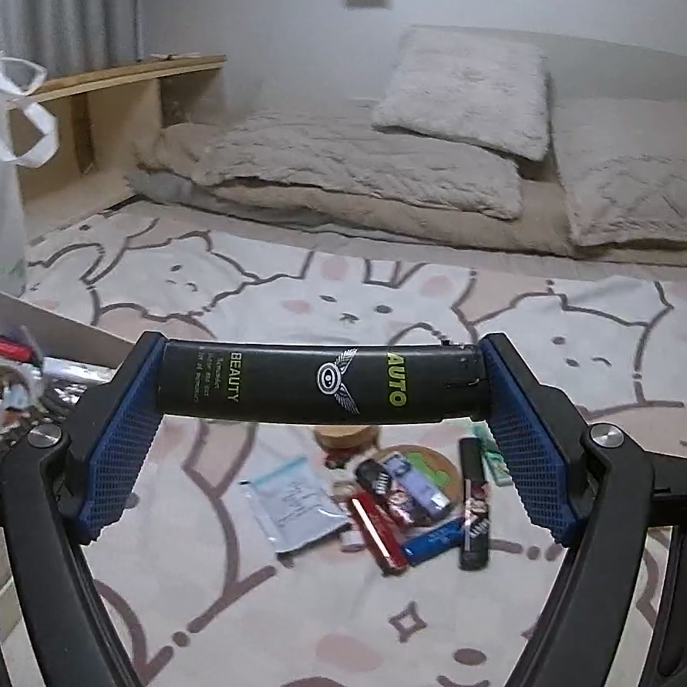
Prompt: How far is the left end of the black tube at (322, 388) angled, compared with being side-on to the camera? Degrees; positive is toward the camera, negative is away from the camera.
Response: 1

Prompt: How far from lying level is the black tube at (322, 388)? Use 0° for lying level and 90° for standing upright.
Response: 3°

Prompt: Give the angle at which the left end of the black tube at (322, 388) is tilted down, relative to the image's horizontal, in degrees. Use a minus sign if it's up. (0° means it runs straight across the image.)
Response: -2

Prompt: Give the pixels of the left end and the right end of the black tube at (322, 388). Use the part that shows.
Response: (158, 376) and (487, 387)

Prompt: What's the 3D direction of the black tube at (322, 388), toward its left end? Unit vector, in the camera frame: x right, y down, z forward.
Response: (-1.00, -0.03, -0.05)

